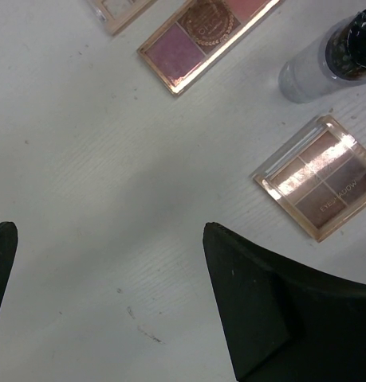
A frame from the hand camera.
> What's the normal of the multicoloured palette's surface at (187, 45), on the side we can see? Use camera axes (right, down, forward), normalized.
(0.02, 0.11, -0.99)
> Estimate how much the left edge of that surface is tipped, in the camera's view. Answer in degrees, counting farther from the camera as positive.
-1
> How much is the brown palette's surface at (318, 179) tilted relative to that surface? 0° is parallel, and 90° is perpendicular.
3°
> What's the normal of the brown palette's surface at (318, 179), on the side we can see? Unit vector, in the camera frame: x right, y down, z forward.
(-0.02, 0.11, -0.99)
